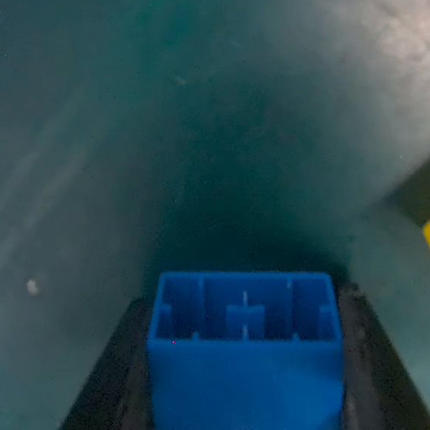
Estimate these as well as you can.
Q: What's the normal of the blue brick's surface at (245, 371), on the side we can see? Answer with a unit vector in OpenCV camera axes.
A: x=-0.04, y=0.48, z=-0.88
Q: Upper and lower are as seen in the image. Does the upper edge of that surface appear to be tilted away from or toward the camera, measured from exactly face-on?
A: Toward.
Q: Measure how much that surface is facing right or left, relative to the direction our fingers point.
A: 0 degrees.
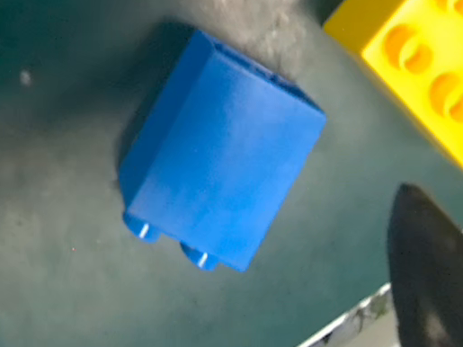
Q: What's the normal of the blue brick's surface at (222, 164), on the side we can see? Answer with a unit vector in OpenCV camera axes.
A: x=0.22, y=0.50, z=-0.83
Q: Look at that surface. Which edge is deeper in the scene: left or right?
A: Right.
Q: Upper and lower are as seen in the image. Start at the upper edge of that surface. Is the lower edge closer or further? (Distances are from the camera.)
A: Further.
